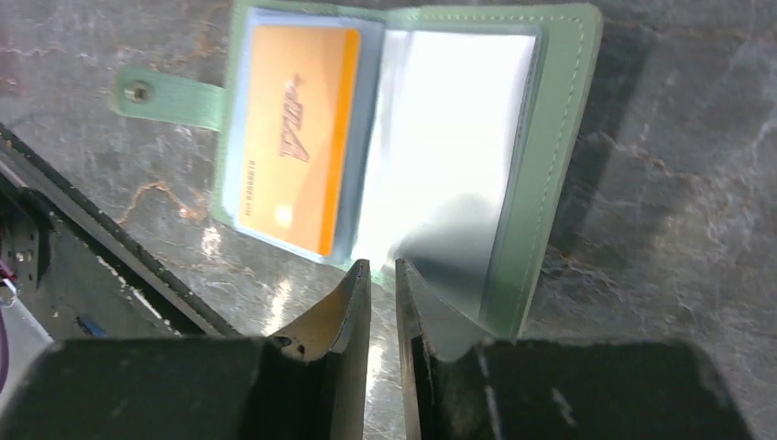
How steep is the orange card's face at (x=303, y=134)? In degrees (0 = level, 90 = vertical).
2 degrees
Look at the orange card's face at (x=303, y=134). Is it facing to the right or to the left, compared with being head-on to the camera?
left
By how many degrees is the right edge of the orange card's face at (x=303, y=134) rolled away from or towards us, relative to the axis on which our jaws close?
towards by 28 degrees
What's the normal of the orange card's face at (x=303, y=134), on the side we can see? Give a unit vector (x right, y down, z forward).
[-0.47, 0.15, -0.87]
